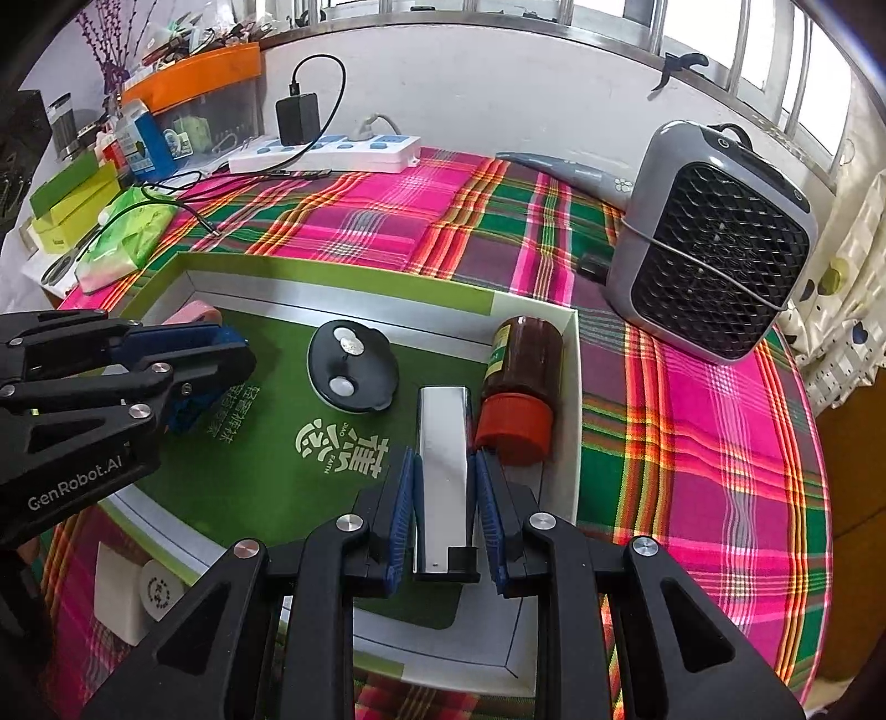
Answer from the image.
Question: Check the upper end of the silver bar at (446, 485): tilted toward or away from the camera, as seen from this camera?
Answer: Away

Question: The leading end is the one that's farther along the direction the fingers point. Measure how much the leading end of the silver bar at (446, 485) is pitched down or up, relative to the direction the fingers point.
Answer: Up by 38 deg

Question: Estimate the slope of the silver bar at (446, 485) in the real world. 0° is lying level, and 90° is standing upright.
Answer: 0 deg

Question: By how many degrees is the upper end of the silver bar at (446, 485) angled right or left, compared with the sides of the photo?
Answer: Right by 1 deg

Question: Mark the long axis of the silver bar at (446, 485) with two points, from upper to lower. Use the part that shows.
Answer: (447, 386) and (444, 583)

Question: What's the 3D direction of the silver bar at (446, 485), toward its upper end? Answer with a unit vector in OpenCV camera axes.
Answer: (0.02, -0.78, 0.63)

